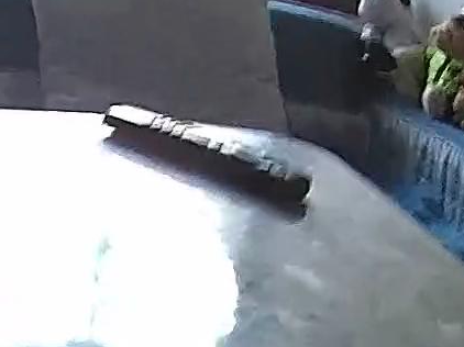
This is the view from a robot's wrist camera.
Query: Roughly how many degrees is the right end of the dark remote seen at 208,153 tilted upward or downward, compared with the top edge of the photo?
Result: 23 degrees downward.
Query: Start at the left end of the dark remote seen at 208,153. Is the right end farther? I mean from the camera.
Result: No.
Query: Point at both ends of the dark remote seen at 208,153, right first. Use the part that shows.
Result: 308,199 and 105,114
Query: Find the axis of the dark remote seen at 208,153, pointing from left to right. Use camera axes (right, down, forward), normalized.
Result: [0.83, 0.30, -0.48]
